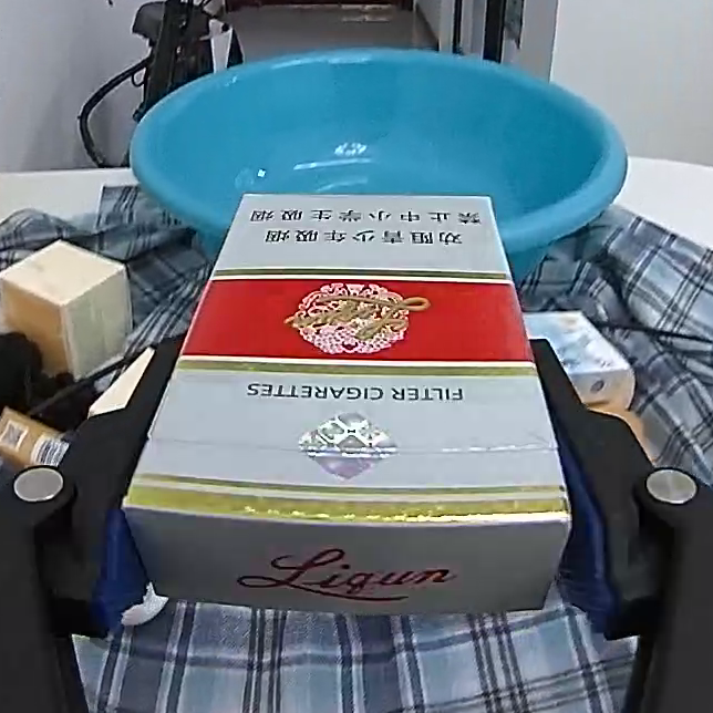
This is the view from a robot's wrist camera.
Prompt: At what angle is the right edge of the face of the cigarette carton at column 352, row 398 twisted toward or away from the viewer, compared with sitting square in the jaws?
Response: toward by 1°

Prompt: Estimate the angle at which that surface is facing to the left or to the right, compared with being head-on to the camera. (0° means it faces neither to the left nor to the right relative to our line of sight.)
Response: left by 1°

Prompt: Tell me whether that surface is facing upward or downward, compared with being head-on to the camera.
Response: up

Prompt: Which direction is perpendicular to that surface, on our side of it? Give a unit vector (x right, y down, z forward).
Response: [-0.01, -0.74, -0.68]

